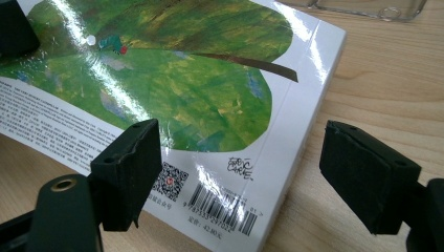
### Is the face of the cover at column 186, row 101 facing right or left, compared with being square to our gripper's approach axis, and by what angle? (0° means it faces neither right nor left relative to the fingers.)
Left by 5°.

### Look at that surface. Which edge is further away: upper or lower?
Upper.

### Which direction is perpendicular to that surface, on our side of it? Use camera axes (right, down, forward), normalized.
(-0.07, -0.20, -0.98)

